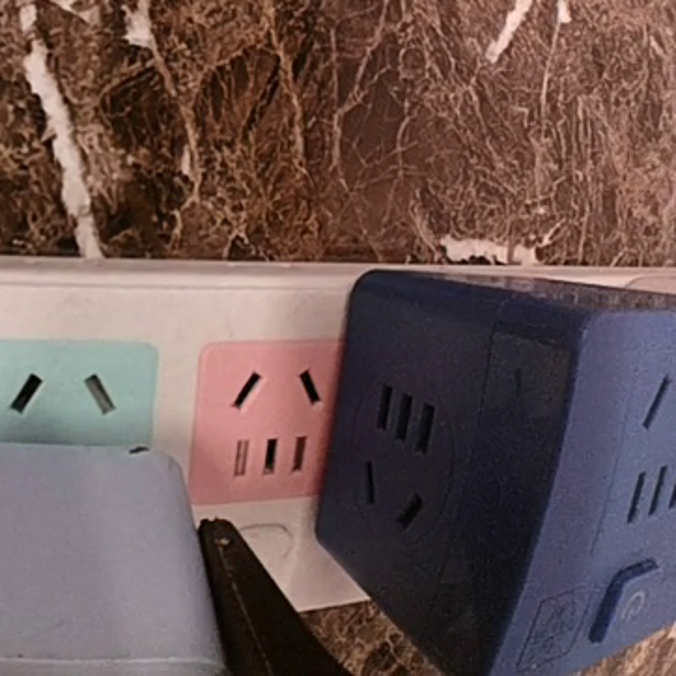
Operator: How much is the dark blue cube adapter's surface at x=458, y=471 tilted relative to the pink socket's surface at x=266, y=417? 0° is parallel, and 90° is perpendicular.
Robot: 89°
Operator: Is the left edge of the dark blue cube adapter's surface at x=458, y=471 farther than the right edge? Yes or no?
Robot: yes
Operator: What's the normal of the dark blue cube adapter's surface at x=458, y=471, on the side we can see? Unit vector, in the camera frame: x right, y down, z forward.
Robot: [-0.86, -0.01, -0.51]
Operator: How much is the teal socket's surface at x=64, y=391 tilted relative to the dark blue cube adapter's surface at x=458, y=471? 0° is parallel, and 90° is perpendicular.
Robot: 89°
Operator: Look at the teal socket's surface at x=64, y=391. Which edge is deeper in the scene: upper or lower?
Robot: the lower edge
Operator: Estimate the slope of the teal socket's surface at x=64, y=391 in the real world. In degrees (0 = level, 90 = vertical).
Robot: 0°
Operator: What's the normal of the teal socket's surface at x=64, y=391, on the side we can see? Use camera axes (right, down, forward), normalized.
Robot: [0.48, 0.21, -0.85]
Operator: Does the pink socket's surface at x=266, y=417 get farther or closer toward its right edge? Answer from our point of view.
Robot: farther
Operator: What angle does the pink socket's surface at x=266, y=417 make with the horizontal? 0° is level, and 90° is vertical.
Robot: 1°
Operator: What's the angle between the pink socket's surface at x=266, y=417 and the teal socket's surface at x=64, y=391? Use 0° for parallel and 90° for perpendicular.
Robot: 1°
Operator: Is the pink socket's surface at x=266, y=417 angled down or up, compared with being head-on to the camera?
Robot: down
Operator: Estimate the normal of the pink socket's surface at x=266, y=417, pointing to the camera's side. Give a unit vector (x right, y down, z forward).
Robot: [0.48, 0.23, -0.84]
